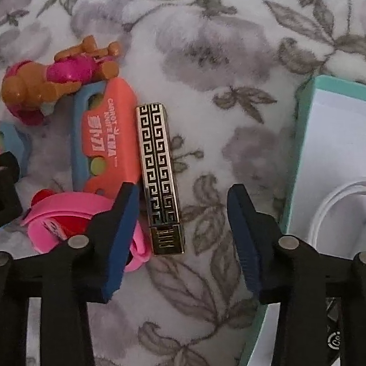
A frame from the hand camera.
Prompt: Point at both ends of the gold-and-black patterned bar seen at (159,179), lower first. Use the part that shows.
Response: (167,255) and (151,103)

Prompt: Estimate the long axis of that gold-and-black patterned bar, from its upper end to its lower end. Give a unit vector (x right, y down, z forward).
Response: (0.12, 0.99, -0.11)

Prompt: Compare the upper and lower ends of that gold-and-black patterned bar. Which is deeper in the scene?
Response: upper

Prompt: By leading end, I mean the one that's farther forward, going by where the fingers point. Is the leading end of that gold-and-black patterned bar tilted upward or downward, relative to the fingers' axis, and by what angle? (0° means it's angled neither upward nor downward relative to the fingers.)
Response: up by 55°

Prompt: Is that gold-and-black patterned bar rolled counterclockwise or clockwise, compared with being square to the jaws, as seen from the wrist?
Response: CCW

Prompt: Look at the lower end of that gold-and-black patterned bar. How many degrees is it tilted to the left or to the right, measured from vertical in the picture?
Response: right by 6°

